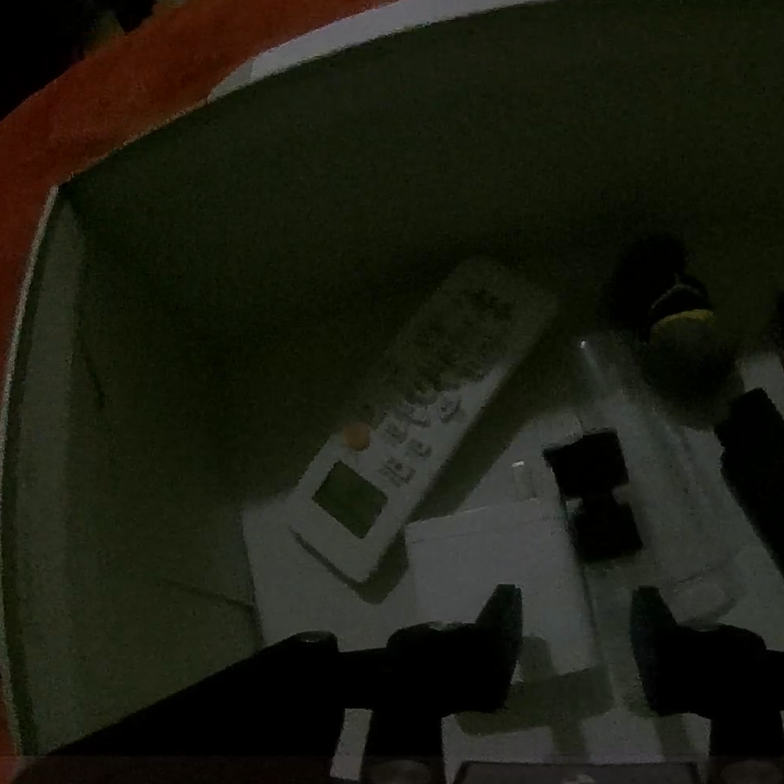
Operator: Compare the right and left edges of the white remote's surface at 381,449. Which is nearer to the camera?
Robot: the right edge
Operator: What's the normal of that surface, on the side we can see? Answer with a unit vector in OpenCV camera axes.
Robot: (-0.40, -0.24, -0.89)
